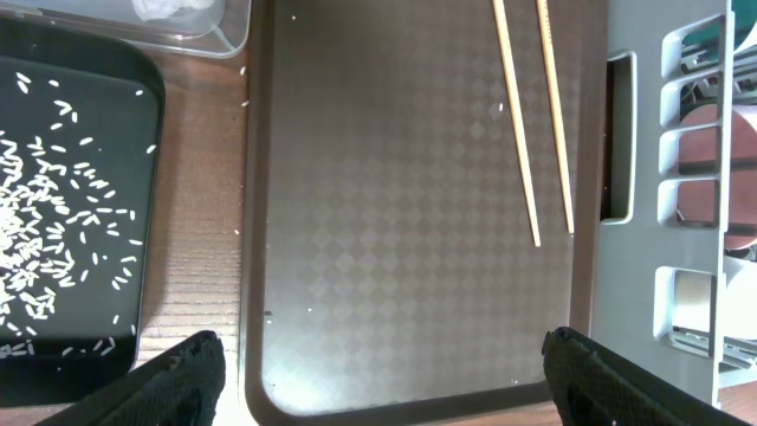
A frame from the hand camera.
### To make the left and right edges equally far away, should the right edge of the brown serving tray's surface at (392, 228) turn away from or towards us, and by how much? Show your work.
Normal (right, down, forward): x=0.33, y=0.02, z=-0.94
Result: Turn it 21 degrees towards us.

